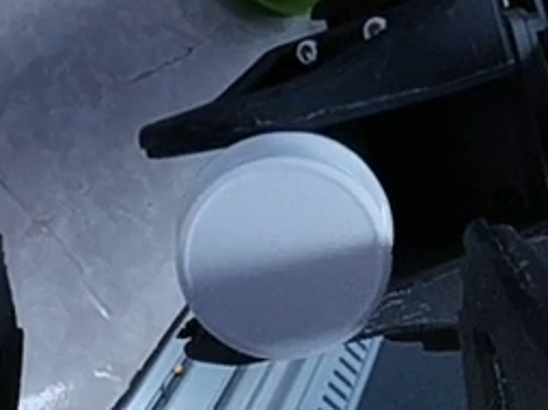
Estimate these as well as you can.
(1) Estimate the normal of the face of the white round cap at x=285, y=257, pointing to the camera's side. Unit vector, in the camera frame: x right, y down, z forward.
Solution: [-0.01, 0.12, -0.99]
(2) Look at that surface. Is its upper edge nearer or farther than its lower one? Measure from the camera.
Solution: nearer
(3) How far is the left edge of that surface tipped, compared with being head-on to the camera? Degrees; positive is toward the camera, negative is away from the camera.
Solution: 0
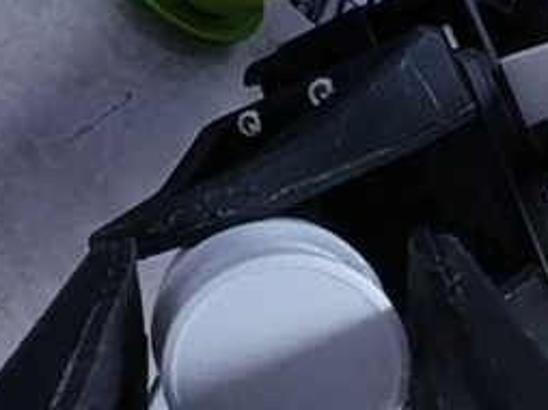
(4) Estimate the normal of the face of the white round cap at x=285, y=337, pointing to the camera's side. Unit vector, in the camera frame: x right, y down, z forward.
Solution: [0.12, 0.08, -0.99]
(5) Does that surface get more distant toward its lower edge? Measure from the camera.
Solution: yes
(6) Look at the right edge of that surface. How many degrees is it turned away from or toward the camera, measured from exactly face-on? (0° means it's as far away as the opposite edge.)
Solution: away by 8 degrees
